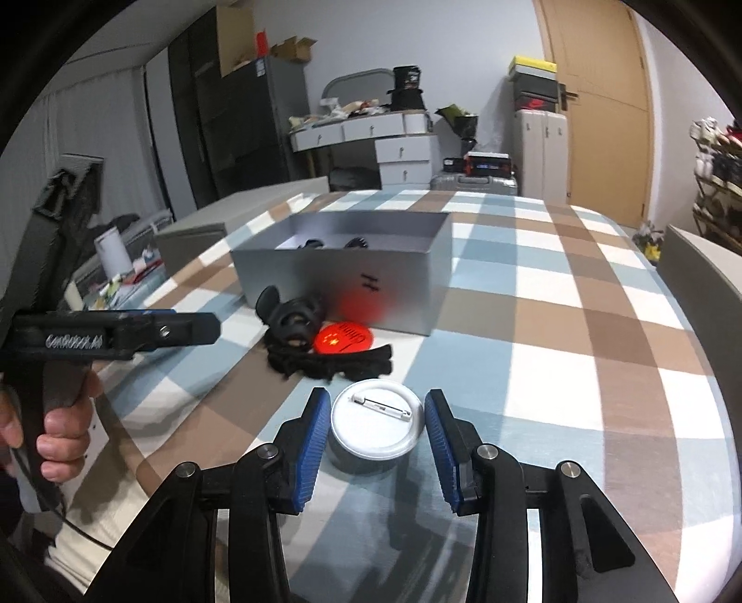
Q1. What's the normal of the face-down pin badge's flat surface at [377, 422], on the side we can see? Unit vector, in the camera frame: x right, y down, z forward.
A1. x=-0.01, y=-0.75, z=-0.67

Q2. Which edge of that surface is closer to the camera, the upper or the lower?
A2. Lower.

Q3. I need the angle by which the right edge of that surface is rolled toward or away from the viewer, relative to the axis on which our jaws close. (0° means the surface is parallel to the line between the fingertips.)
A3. Away by 1 deg.

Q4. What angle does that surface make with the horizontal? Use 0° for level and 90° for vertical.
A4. 12 deg.

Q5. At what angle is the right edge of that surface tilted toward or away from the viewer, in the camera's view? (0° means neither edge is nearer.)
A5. Away by 1 deg.

